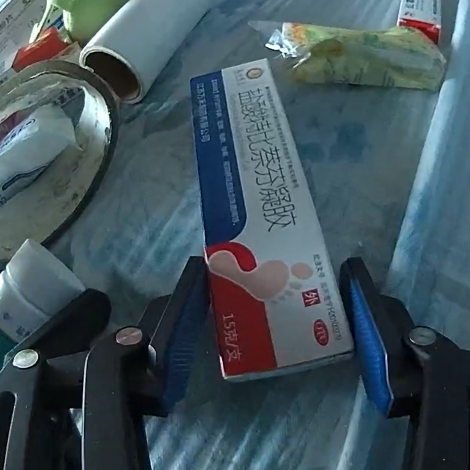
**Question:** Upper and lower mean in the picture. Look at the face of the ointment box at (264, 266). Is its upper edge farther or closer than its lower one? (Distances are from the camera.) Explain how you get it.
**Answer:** Normal (right, down, forward): (-0.18, -0.44, -0.88)
Result: Farther

